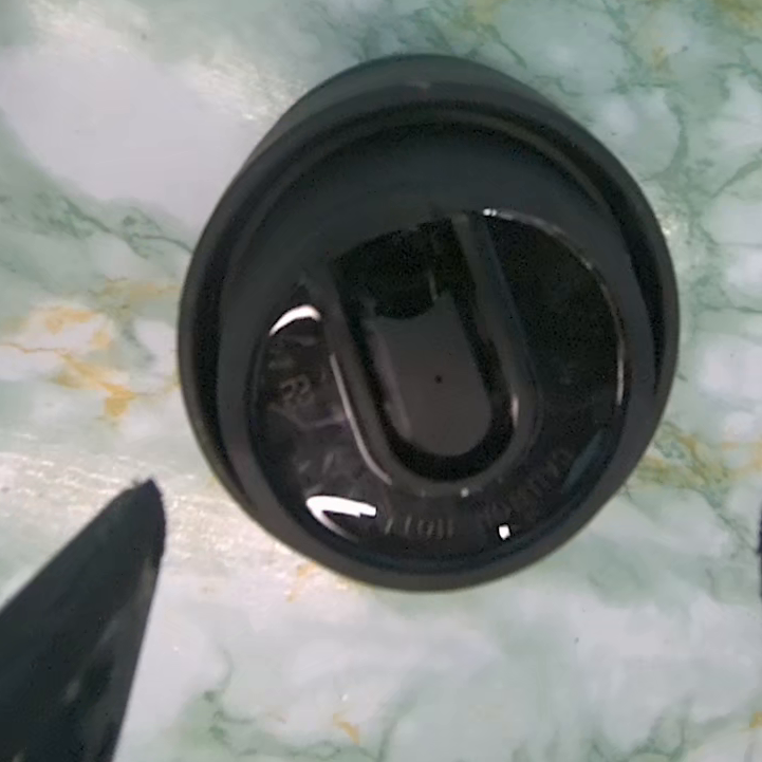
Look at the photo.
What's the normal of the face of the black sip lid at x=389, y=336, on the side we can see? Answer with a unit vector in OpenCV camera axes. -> [-0.01, 0.58, -0.81]
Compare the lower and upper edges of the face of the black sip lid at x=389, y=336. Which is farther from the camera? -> Lower
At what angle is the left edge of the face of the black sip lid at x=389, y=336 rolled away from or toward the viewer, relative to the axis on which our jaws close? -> 4 degrees toward
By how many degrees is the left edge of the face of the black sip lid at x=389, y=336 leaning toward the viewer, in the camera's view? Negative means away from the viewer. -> 0
